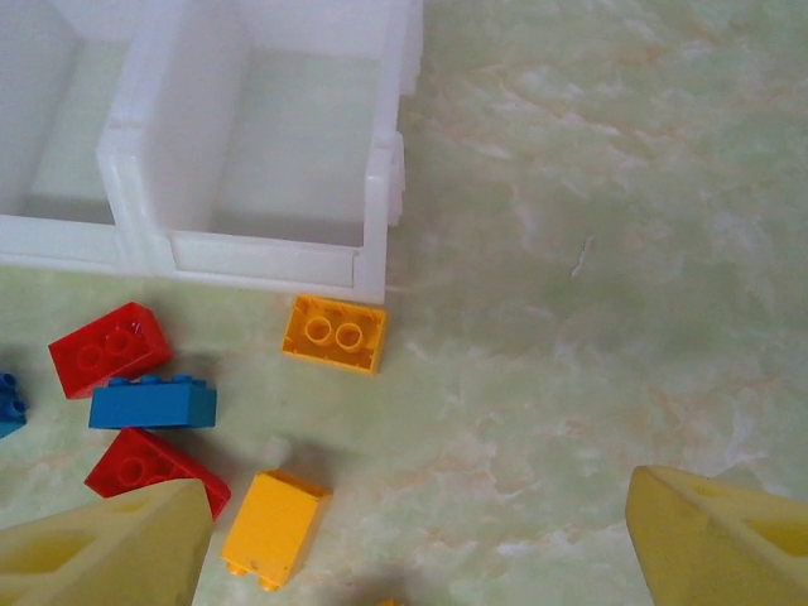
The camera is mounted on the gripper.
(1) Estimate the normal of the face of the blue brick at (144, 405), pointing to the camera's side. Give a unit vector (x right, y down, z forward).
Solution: x=-0.05, y=-0.27, z=-0.96
